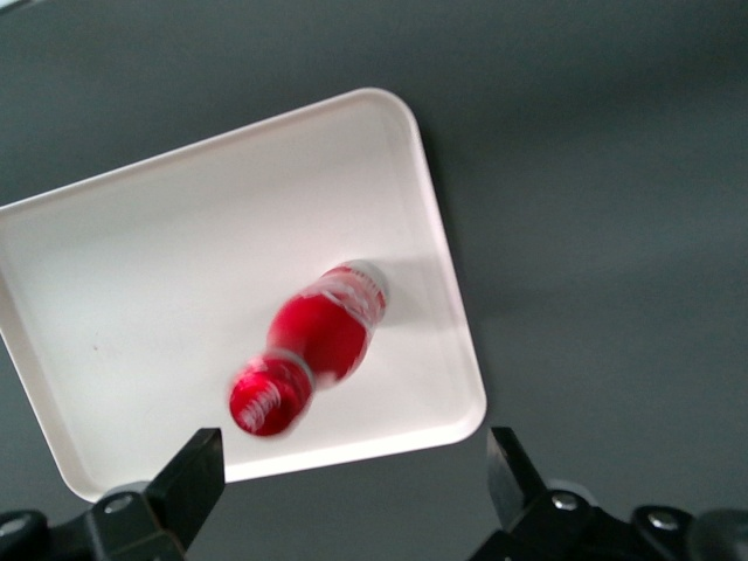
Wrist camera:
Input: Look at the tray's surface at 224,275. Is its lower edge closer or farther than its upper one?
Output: Farther
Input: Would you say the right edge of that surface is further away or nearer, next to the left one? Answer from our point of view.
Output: Nearer
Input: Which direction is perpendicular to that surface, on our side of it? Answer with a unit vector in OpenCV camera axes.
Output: [-0.12, 0.20, -0.97]
